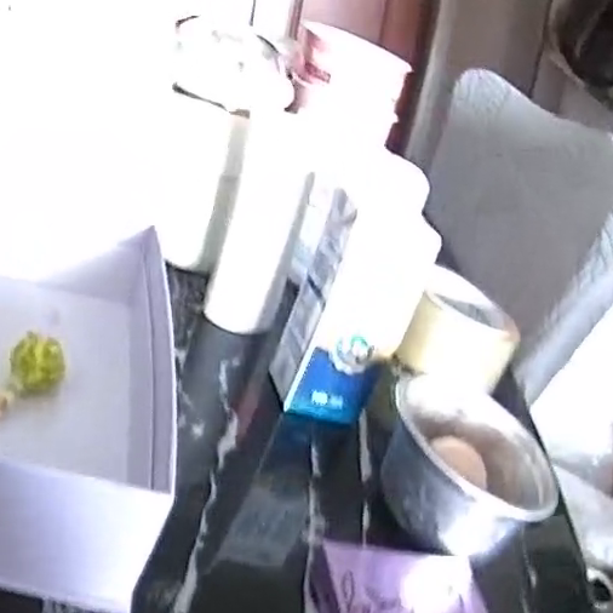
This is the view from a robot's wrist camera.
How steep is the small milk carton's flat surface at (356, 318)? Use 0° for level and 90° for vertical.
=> 88°
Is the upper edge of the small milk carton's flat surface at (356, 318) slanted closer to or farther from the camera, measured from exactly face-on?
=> closer to the camera
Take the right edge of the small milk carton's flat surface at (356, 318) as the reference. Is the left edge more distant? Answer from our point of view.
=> no
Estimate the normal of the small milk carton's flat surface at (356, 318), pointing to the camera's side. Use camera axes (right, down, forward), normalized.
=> [0.25, 0.48, -0.84]
